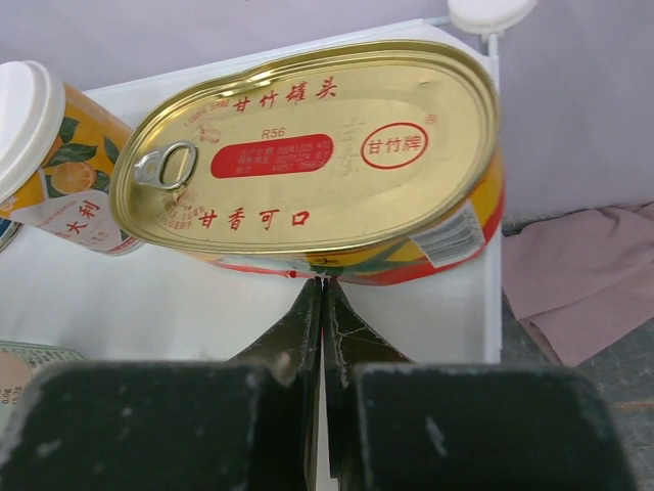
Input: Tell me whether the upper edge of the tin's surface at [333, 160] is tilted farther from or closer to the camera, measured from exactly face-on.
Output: farther
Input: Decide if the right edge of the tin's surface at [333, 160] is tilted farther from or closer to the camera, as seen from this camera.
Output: closer
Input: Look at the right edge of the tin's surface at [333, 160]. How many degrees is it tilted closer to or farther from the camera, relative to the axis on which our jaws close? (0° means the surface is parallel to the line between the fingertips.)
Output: 25 degrees closer
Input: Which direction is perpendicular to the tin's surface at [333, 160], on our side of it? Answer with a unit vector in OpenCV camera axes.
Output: [-0.42, -0.37, -0.83]
